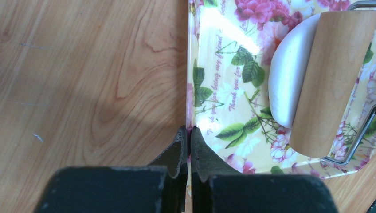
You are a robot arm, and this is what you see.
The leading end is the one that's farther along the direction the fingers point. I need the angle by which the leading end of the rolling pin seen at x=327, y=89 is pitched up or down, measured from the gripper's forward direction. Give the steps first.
Ends: upper x=354, y=10; lower x=305, y=155
Axis, lower to upper (right, down, forward): [0.06, -0.93, -0.36]
Fingers: [0.02, -0.77, 0.64]
Result: up by 61°
